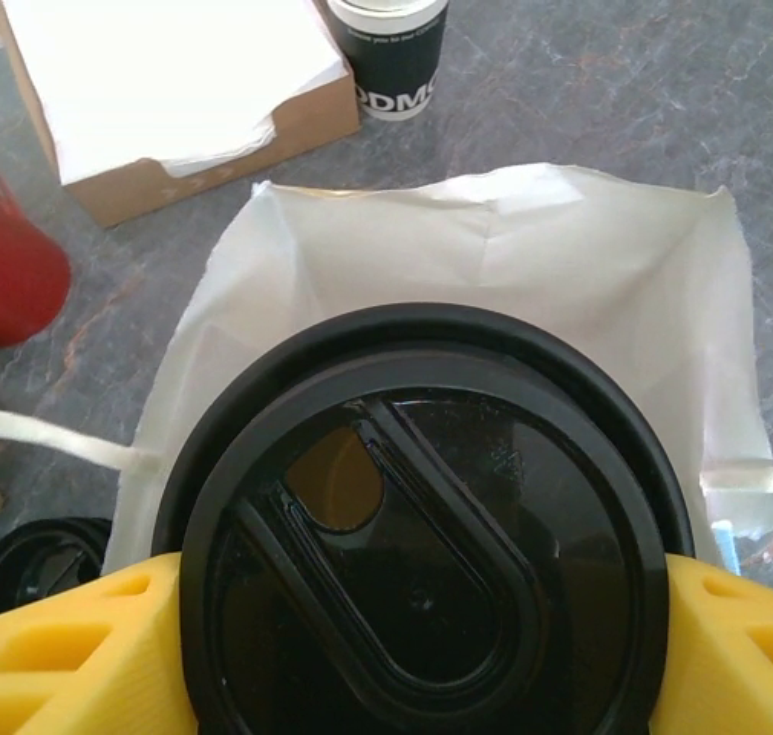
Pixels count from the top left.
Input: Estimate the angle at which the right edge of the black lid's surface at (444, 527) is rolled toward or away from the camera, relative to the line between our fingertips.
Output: Away by 1 degree.
